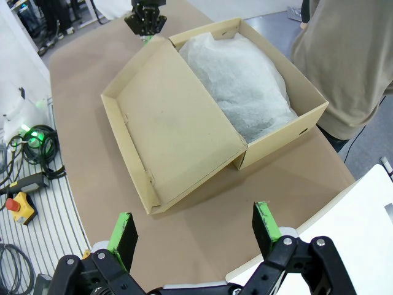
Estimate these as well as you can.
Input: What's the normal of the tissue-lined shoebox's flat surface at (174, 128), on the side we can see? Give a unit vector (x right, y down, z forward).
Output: x=-0.58, y=-0.06, z=-0.81
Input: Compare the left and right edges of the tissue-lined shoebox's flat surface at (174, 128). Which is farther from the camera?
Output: left
